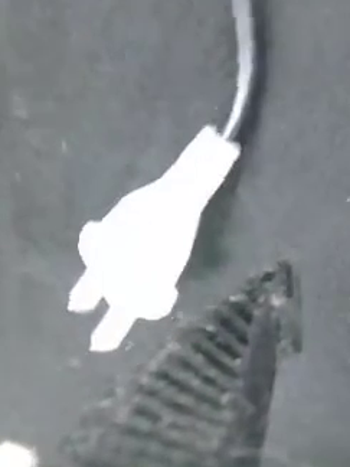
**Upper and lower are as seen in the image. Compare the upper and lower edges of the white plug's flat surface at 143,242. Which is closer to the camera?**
The upper edge.

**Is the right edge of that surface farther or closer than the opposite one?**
Closer.

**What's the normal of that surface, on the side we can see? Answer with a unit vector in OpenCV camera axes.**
(-0.28, 0.52, -0.81)

